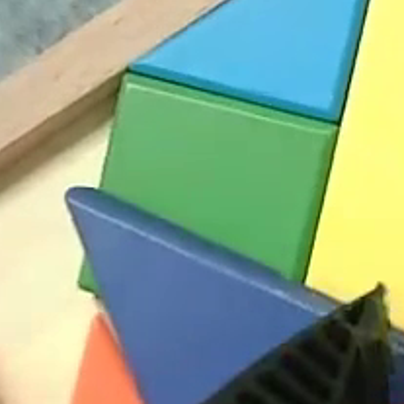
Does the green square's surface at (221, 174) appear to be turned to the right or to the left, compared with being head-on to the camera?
To the left.
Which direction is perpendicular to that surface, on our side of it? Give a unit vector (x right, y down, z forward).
x=-0.40, y=0.05, z=-0.91
